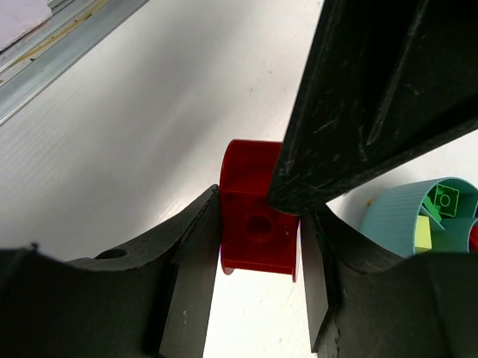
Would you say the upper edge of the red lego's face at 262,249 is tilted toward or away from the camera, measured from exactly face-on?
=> Toward.
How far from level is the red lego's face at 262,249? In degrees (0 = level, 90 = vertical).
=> 43°.
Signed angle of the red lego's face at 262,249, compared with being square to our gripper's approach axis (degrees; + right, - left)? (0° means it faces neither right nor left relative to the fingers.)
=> -6
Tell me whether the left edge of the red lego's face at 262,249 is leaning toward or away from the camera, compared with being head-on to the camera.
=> Away.
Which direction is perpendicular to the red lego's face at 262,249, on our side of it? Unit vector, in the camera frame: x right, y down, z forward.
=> [-0.20, 0.31, -0.93]
